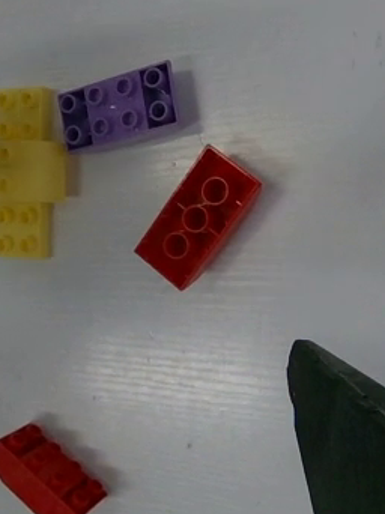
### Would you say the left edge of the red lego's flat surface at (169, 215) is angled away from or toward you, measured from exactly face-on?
Away from me.

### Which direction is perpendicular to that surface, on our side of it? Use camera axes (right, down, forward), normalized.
x=-0.27, y=0.04, z=-0.96

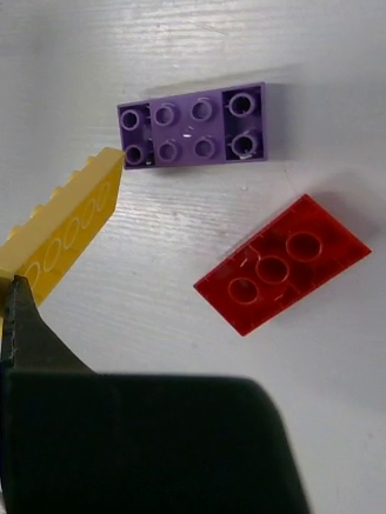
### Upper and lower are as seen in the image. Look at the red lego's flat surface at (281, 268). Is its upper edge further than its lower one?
No.

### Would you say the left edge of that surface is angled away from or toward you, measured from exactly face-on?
Away from me.

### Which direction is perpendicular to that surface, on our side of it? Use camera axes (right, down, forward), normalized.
x=-0.29, y=0.30, z=-0.91

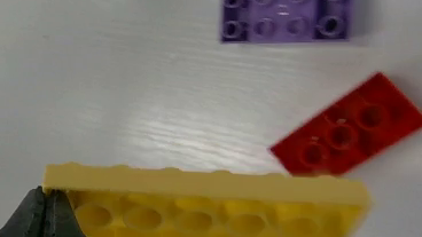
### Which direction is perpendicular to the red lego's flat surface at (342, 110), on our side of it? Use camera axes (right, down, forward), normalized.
x=-0.35, y=0.11, z=-0.93

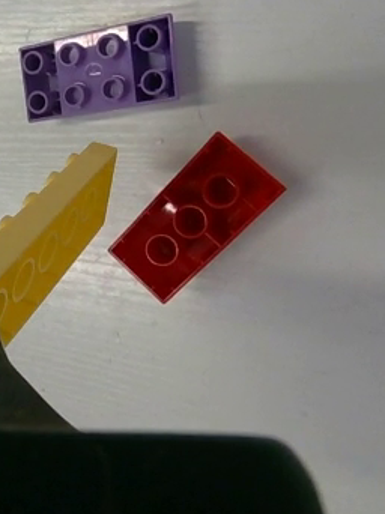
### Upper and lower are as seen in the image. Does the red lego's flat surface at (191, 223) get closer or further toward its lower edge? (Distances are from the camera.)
Further.

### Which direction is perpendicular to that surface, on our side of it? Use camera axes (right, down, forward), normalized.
x=-0.19, y=0.20, z=-0.96

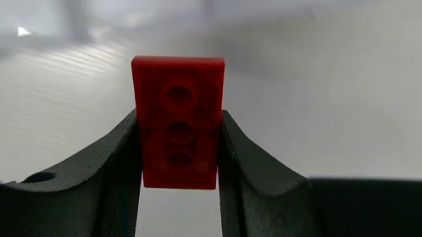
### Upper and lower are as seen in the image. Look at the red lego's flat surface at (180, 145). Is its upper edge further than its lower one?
No.

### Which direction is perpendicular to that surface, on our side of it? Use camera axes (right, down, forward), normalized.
x=0.03, y=0.54, z=-0.84

